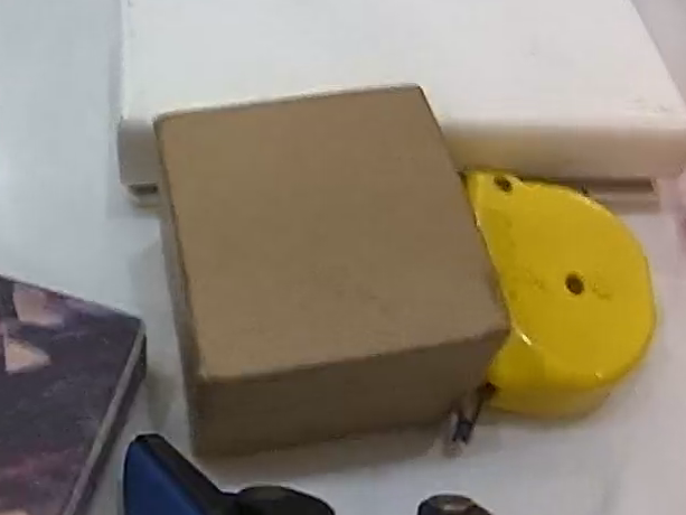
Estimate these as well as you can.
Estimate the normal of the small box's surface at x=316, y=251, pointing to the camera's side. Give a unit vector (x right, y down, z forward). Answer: x=0.17, y=-0.51, z=-0.85
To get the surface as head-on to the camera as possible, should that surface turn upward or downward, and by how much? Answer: turn it 31 degrees down
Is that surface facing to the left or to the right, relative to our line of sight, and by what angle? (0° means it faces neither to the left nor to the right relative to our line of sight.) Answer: 9 degrees right
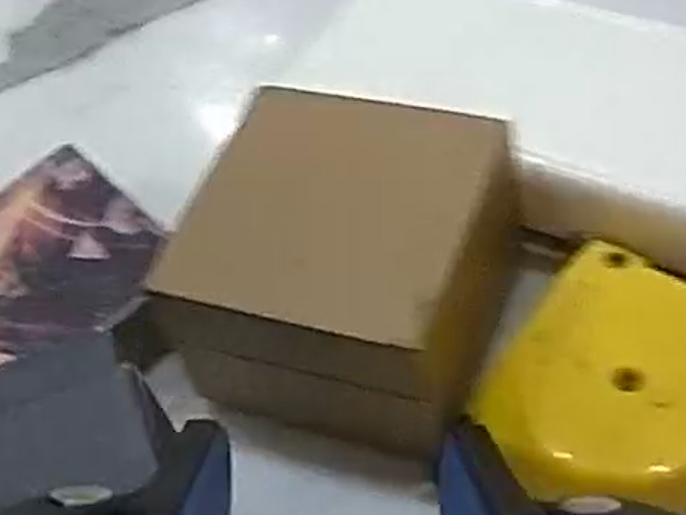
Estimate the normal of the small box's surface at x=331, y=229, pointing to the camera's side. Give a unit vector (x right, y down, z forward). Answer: x=-0.19, y=-0.60, z=-0.78
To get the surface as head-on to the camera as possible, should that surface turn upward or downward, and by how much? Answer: turn it 39 degrees down
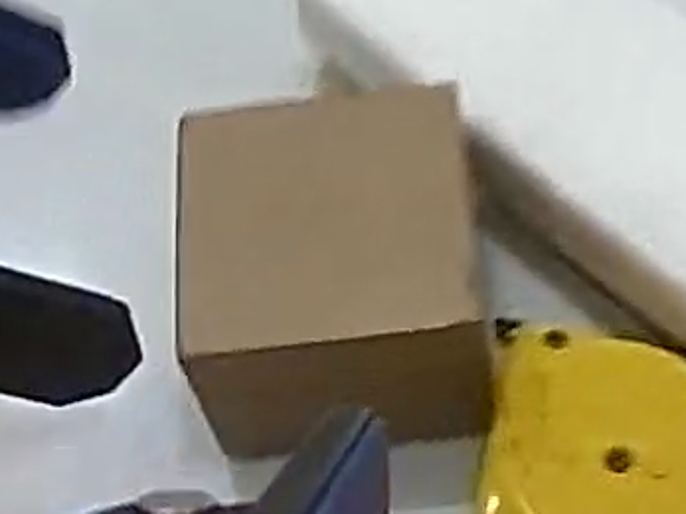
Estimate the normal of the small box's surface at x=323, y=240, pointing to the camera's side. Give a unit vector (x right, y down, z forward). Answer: x=-0.14, y=-0.53, z=-0.84
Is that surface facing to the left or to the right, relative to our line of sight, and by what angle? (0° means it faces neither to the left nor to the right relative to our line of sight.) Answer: 11 degrees left
